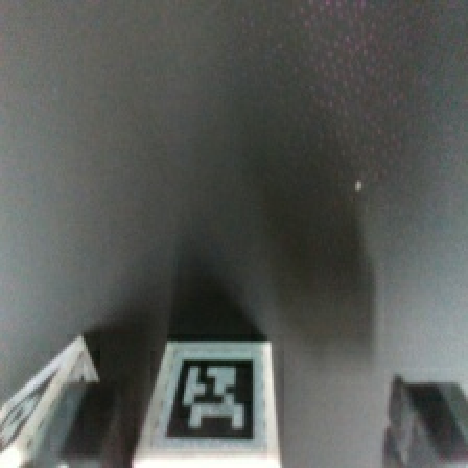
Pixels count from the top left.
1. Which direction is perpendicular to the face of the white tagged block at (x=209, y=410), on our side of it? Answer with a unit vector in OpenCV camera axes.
x=0.00, y=-0.96, z=-0.28
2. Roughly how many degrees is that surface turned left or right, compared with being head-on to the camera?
3 deg left
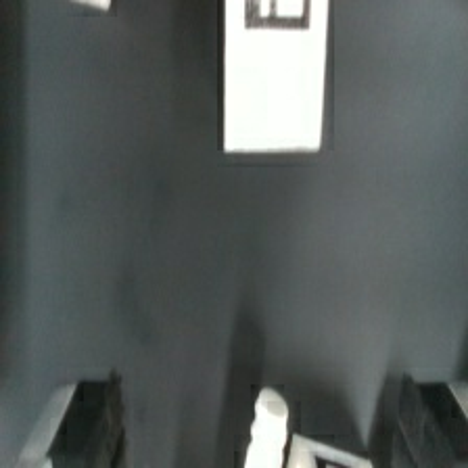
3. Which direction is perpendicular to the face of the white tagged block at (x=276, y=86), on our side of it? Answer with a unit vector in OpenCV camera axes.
x=0.03, y=0.28, z=-0.96
